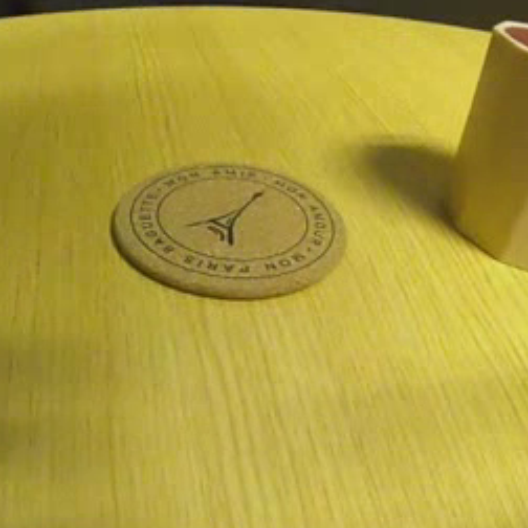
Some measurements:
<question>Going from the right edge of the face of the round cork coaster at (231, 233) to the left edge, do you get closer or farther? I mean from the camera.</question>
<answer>Closer</answer>
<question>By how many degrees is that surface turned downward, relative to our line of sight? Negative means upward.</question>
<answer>-53</answer>
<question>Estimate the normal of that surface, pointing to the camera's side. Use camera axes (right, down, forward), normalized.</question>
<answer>[0.13, -0.77, -0.63]</answer>
